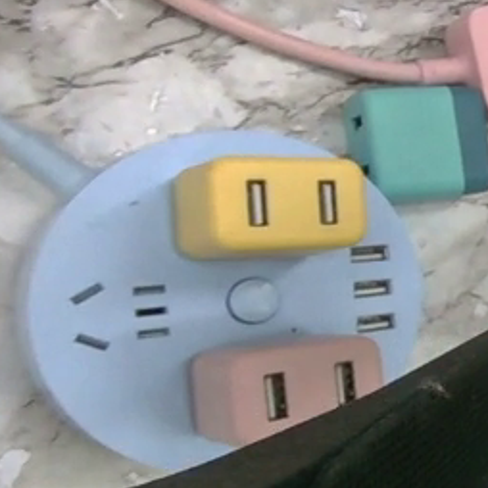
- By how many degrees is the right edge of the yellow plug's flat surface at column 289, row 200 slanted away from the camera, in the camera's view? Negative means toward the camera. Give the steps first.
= Normal (right, down, forward): x=0.24, y=-0.03, z=-0.97
Result: 16
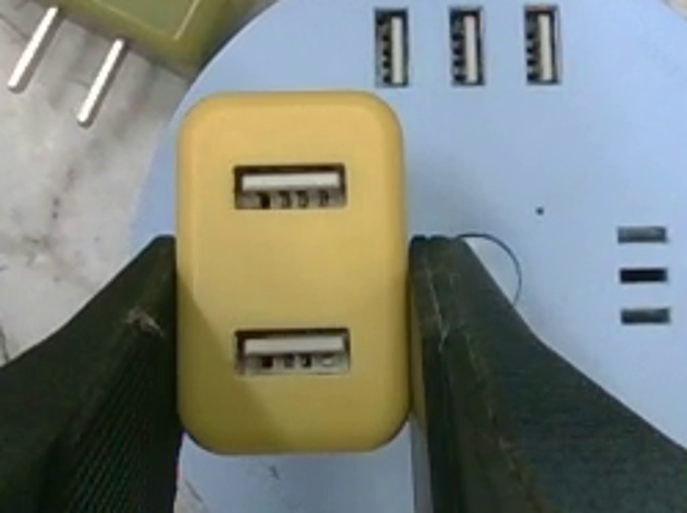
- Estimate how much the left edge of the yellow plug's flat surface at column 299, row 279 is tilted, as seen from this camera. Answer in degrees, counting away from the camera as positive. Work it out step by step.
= Normal (right, down, forward): x=0.04, y=0.03, z=-1.00
Result: 0
